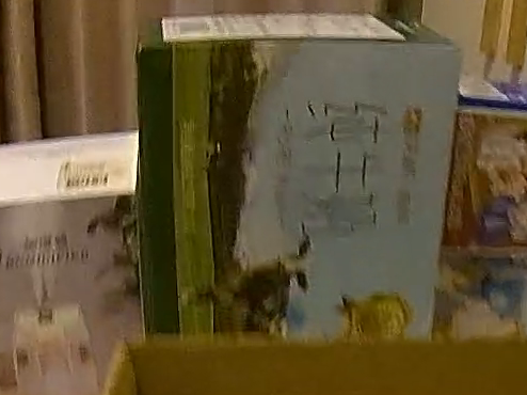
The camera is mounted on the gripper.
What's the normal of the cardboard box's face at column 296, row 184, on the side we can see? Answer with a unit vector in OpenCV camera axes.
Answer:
(0.14, 0.36, -0.92)
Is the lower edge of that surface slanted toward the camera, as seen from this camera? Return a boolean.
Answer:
False
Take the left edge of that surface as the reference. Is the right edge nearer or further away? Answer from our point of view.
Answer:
Further away.
